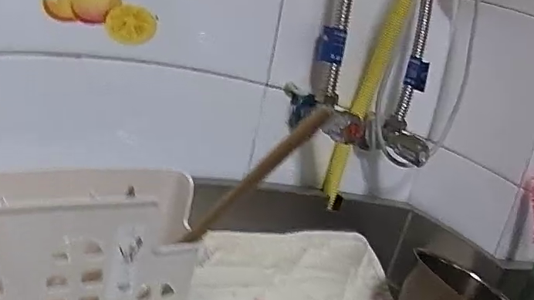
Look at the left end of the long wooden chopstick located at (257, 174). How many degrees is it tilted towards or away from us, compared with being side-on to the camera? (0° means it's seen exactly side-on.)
20° away.
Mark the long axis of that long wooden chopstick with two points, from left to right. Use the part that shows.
(184, 243) and (330, 107)
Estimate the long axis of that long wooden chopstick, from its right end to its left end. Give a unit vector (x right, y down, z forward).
[-0.69, 0.67, 0.27]
